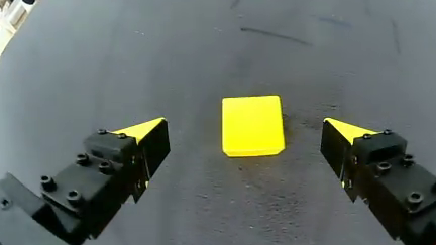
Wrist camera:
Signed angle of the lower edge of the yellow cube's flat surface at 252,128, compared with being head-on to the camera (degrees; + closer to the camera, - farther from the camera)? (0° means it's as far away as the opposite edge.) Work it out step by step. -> Normal (right, down, forward): [-0.14, -0.26, -0.96]
Result: 13
